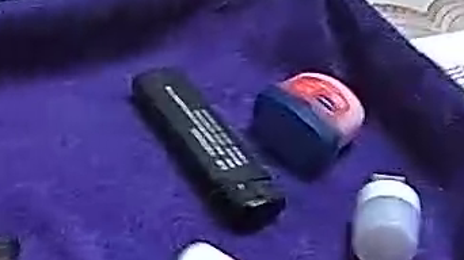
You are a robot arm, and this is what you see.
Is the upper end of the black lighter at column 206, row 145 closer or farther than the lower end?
farther

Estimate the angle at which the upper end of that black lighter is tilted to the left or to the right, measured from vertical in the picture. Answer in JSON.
{"direction": "left", "degrees": 37}

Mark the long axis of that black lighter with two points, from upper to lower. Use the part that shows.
column 146, row 67 and column 264, row 225

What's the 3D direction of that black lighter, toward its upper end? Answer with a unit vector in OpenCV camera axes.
x=-0.52, y=-0.64, z=0.56

